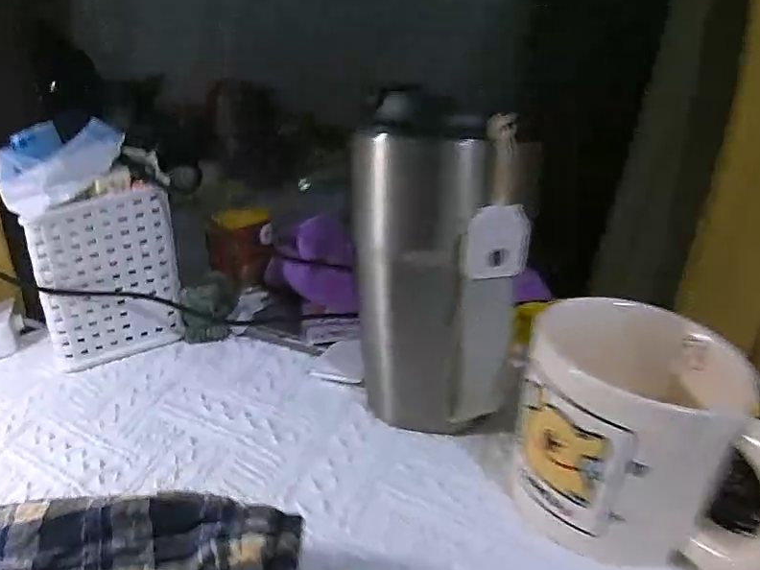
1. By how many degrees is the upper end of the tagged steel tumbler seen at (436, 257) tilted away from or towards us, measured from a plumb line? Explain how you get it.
Ends: upper (434, 85); lower (435, 433)
Axis, lower to upper (right, down, forward): (-0.04, -0.94, -0.35)
Up: (0.01, -0.93, -0.37)
Result: Away by 1 degree
